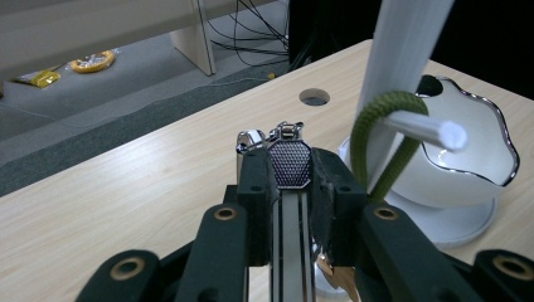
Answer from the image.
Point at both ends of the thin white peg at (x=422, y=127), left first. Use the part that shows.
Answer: (x=382, y=116) and (x=467, y=141)
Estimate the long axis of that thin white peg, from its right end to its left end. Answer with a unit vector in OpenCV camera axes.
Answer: x=0.07, y=-0.22, z=0.97
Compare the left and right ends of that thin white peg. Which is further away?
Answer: left
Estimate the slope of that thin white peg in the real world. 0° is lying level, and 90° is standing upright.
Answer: 33 degrees
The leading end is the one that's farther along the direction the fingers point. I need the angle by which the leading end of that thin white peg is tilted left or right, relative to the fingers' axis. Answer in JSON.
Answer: {"direction": "right", "degrees": 4}
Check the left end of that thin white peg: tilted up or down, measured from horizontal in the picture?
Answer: up
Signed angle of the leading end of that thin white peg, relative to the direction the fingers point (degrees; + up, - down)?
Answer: -5
